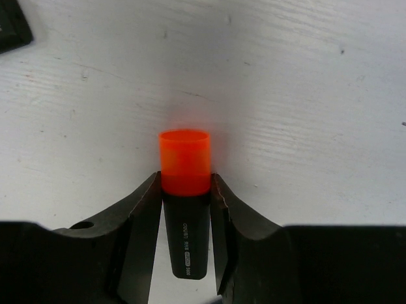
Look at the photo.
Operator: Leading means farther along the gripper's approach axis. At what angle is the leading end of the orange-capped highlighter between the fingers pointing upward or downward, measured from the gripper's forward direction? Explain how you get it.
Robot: Ends: upper x=186, y=130; lower x=188, y=279
Axis, lower to upper (right, down, forward): (0.01, -0.90, -0.44)
Fingers: (-0.01, -0.78, 0.63)
Result: 65° up
